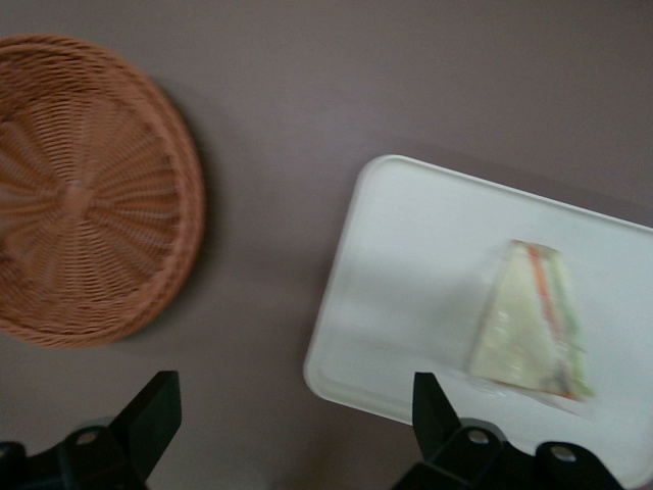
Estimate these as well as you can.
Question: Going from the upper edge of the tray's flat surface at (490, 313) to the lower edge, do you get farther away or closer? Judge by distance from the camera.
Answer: farther away

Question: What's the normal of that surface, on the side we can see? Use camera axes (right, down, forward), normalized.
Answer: [-0.09, 0.13, -0.99]

